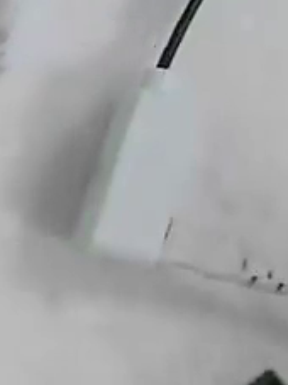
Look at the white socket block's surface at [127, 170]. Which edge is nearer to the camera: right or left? The left edge.
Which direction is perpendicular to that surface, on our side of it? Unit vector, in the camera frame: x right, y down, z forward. [0.21, -0.04, -0.98]
